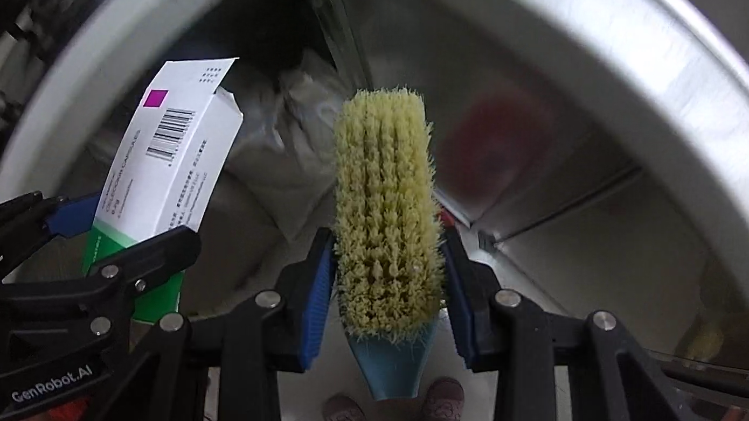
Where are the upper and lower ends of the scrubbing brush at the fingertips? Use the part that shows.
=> (381,90) and (393,398)
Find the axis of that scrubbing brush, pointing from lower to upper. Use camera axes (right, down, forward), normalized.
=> [-0.03, -0.99, 0.12]
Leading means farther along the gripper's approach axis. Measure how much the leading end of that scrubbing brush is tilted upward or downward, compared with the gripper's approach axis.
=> up by 58 degrees
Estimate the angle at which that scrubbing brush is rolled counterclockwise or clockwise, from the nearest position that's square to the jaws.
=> CCW by 3 degrees
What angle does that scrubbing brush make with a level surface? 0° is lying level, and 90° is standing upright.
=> 3 degrees
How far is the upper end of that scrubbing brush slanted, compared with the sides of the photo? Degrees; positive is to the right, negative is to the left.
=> -2
